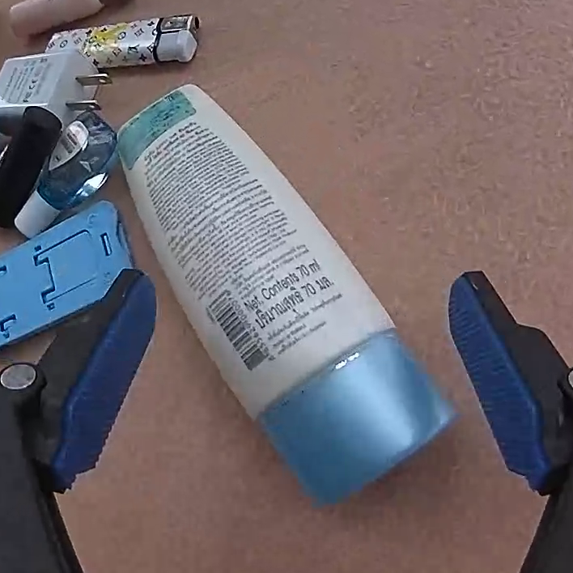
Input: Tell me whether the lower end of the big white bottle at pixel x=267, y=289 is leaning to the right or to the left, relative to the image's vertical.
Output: Right.
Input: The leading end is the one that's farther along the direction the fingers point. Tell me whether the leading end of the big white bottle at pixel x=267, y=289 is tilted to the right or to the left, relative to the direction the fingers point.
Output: Left.
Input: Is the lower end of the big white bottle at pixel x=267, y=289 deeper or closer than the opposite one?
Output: Closer.
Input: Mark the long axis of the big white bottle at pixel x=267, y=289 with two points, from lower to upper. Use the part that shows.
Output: x=390, y=469 and x=156, y=101
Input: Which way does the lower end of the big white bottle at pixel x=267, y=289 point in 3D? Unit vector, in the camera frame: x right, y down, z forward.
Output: (0.51, 0.80, -0.32)
